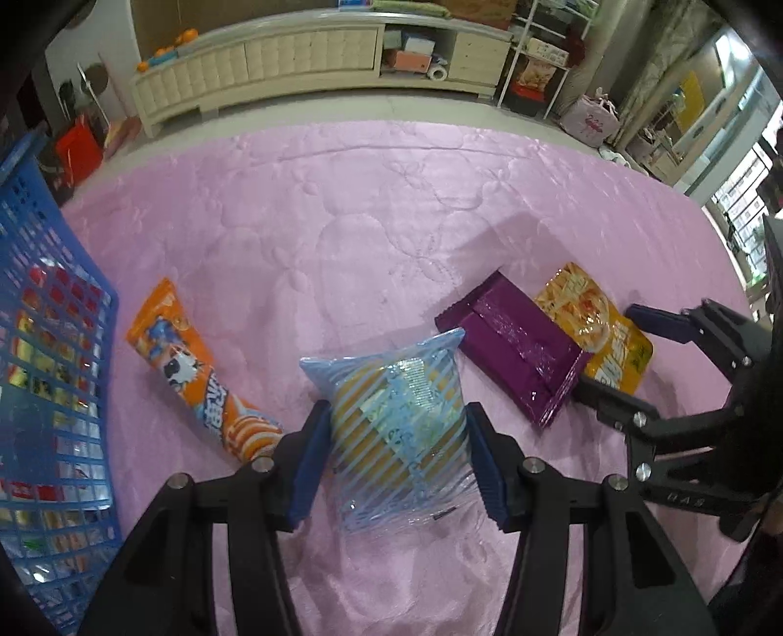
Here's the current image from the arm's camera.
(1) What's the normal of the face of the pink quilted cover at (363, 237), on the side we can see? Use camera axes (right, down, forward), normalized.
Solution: (0.10, -0.42, -0.90)
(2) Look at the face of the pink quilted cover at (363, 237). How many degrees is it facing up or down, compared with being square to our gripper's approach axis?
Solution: up by 38°
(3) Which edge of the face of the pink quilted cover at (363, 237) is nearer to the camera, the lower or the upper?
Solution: lower
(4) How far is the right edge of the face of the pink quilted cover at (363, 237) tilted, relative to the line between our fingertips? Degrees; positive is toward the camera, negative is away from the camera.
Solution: -6
